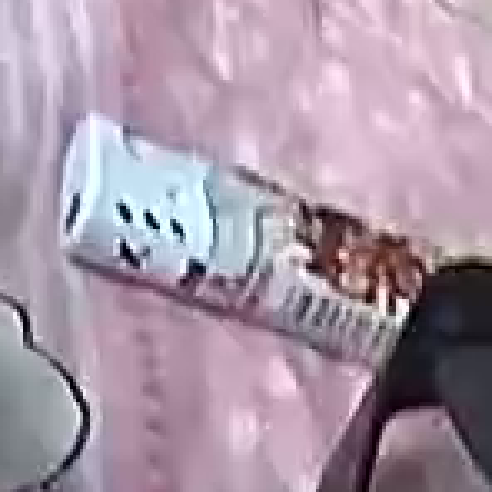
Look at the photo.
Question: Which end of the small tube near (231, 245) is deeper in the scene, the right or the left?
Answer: the right end

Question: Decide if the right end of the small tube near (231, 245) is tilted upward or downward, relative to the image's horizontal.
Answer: downward

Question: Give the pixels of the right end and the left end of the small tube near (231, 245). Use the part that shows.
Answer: (408, 314) and (51, 181)

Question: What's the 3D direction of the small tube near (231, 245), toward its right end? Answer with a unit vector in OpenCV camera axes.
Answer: [0.92, 0.34, 0.20]

